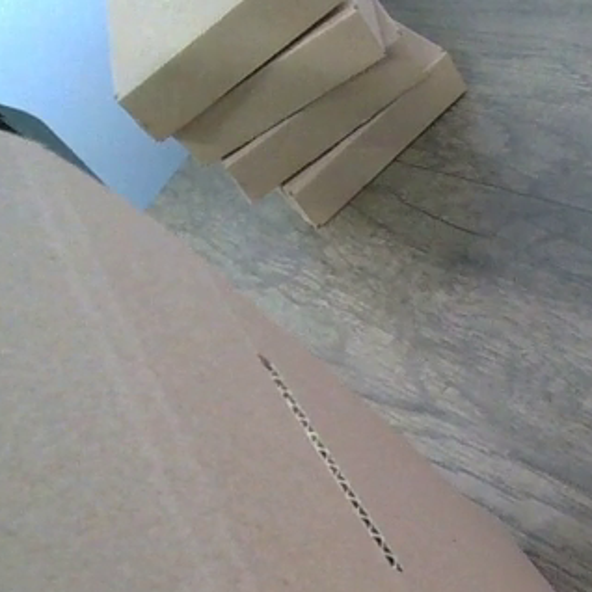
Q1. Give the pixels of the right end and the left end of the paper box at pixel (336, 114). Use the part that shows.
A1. (437, 43) and (238, 185)

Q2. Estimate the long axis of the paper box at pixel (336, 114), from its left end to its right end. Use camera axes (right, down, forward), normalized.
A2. [0.80, -0.57, -0.20]

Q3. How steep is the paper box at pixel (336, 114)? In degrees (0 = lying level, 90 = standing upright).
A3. 2 degrees

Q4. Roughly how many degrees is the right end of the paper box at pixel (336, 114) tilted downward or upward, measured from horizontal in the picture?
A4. 36 degrees up

